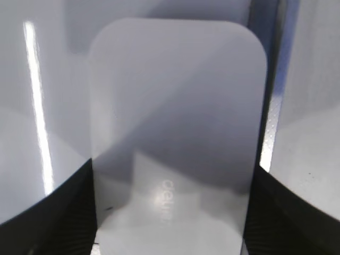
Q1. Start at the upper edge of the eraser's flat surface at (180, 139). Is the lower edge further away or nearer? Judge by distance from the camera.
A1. Further away.

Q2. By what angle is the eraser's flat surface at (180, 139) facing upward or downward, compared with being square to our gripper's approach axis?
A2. 9° upward.

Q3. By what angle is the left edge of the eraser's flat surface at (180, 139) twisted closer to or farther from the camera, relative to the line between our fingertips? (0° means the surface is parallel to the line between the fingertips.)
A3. 3° farther from the camera.

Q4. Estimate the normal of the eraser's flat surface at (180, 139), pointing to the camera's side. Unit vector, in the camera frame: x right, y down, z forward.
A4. [-0.02, 0.30, -0.95]

